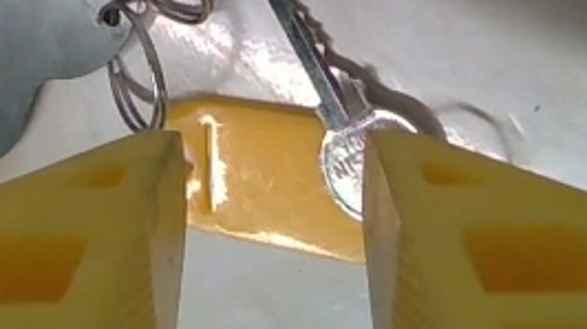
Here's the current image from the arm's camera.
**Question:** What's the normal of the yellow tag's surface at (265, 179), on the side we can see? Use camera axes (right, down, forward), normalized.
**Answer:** x=-0.40, y=0.36, z=-0.84

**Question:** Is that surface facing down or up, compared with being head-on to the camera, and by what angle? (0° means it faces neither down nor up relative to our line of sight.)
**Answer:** down by 24°

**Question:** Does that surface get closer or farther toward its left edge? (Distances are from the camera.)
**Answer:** farther

